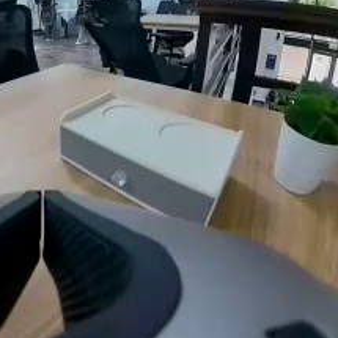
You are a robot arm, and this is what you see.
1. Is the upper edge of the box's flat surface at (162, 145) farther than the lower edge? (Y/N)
Y
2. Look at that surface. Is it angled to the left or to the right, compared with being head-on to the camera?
Right
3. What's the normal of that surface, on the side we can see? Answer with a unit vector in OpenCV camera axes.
(0.16, -0.75, -0.65)
